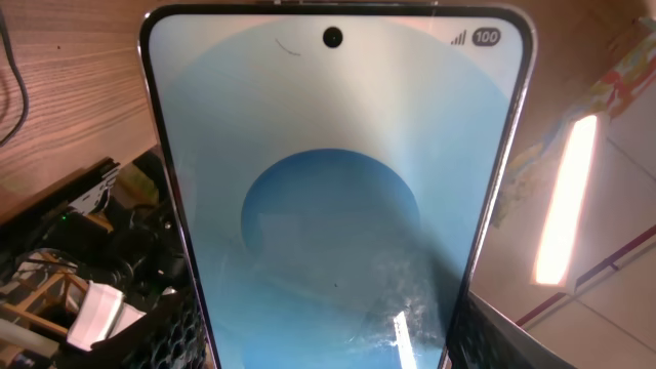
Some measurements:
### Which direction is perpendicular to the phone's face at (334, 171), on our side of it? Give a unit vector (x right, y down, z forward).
x=-0.05, y=0.43, z=-0.90

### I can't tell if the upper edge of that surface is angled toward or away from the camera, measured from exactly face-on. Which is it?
toward

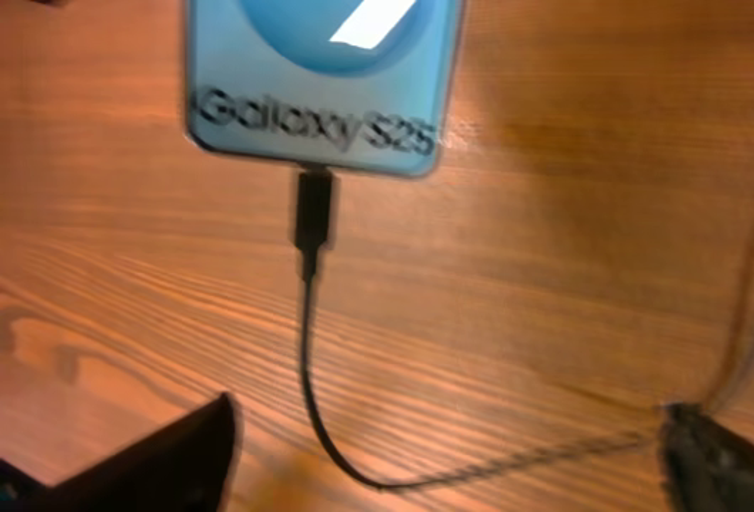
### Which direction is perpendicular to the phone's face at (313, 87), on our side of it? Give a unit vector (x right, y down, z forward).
x=0.15, y=0.22, z=-0.96

